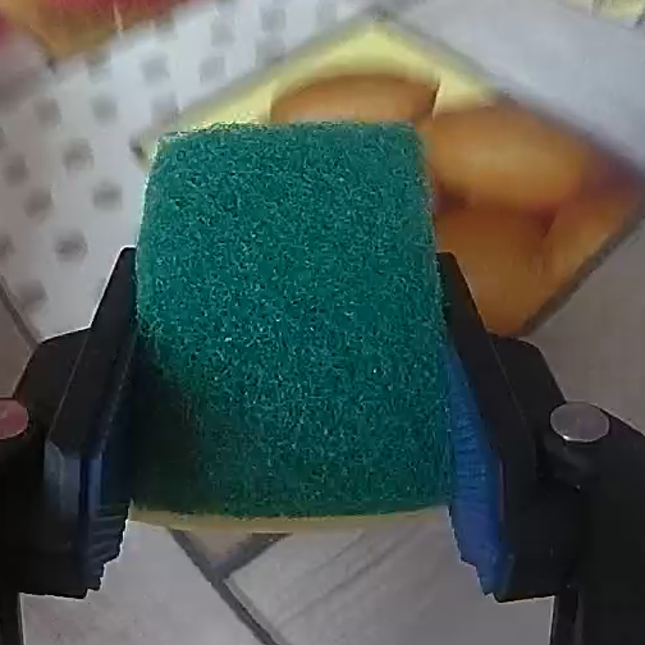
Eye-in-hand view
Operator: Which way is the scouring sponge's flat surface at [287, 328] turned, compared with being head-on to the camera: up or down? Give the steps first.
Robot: Normal (right, down, forward): x=0.01, y=-0.35, z=-0.94
Result: up
